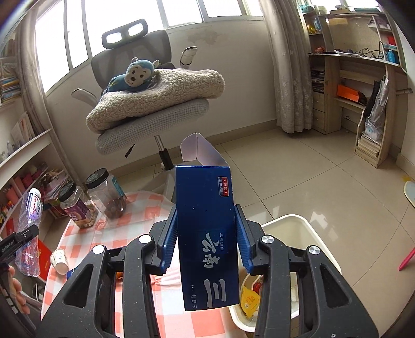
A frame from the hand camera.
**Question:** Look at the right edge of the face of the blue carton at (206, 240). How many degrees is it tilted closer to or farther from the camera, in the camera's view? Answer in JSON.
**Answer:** {"direction": "farther", "degrees": 8}

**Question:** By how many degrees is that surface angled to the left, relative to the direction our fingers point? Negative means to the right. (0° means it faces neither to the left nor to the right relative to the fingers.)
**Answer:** -9

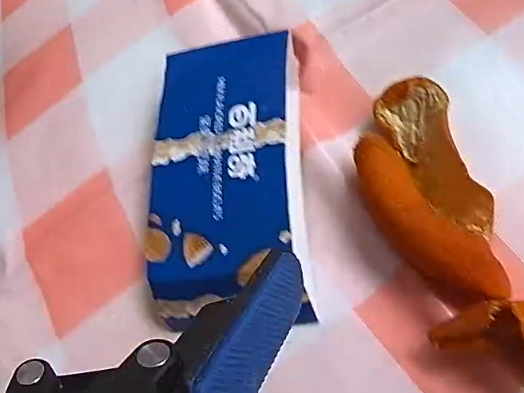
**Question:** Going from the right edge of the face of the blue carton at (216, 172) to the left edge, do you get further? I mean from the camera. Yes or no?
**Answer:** Yes.

